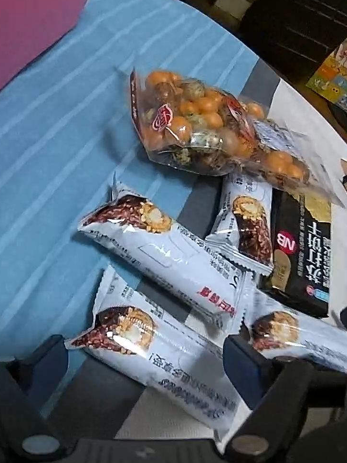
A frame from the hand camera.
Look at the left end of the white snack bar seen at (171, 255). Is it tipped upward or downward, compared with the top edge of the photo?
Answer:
Upward.
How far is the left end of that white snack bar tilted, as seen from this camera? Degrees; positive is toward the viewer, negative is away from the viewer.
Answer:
12
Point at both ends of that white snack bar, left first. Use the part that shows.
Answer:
(96, 199) and (245, 311)
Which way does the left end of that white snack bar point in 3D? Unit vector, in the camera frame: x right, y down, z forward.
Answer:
(-0.79, -0.60, -0.16)
